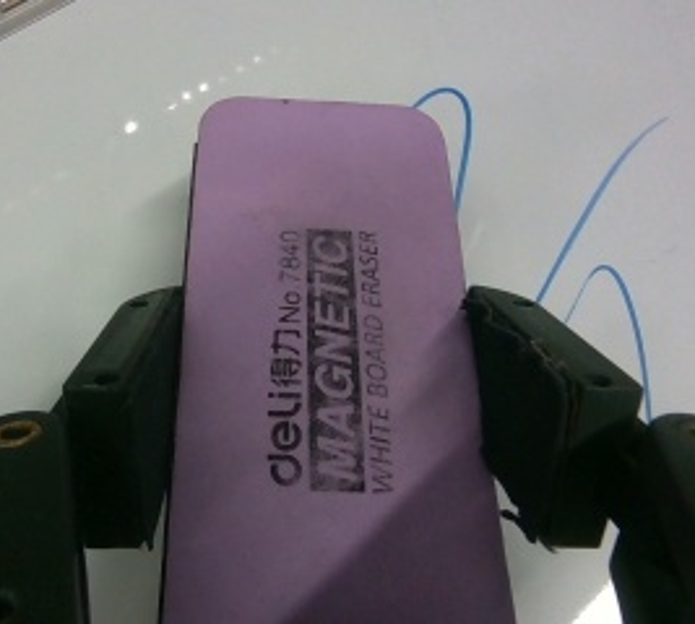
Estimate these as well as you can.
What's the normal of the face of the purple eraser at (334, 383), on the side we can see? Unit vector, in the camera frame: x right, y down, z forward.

x=0.19, y=-0.40, z=-0.90

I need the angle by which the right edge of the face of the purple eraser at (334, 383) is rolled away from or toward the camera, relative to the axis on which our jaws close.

away by 4°

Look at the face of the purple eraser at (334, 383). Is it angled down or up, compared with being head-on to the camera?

up

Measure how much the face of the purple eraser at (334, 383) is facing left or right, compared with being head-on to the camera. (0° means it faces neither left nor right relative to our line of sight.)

right by 10°

